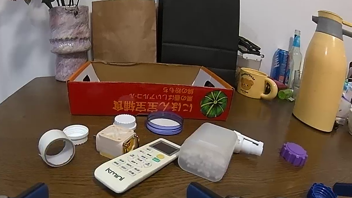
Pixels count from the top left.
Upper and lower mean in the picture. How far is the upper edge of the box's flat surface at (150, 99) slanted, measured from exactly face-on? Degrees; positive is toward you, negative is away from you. 23
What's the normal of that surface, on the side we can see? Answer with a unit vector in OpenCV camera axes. (0.17, 0.39, -0.91)
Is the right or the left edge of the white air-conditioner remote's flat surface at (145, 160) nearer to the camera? left
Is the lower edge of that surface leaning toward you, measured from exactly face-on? yes
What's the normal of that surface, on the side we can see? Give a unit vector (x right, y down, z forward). (0.20, -0.95, -0.25)
